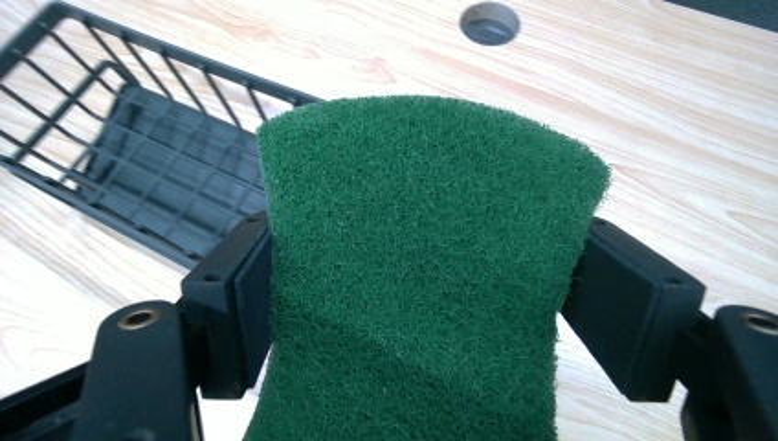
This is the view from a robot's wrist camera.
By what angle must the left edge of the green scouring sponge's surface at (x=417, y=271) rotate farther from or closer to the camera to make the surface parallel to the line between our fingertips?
Turn it closer to the camera by 1 degree

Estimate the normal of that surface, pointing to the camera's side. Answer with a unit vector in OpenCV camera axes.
[-0.01, 0.00, -1.00]

